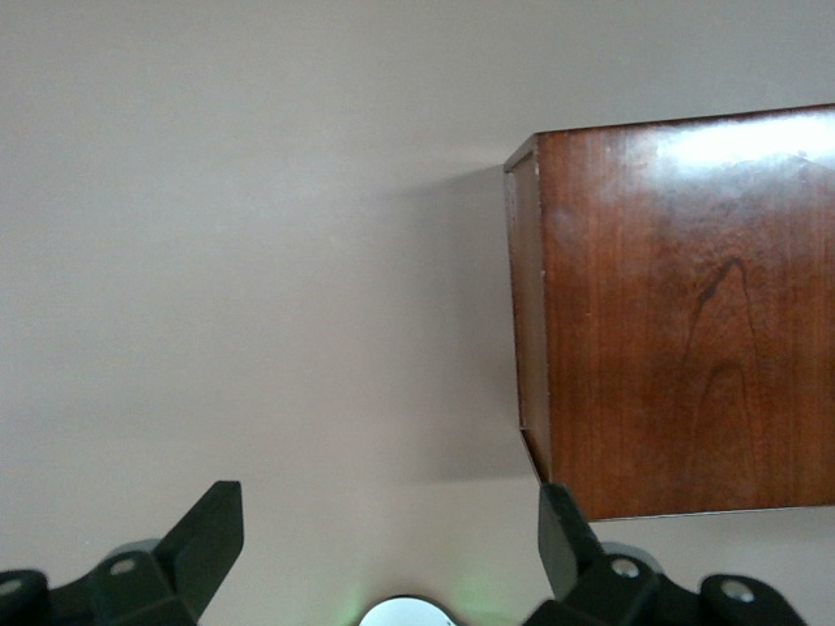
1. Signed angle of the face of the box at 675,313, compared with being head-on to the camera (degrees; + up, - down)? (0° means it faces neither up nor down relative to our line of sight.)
-11
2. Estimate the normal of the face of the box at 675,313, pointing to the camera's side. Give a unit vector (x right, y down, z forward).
x=-0.05, y=0.17, z=-0.98
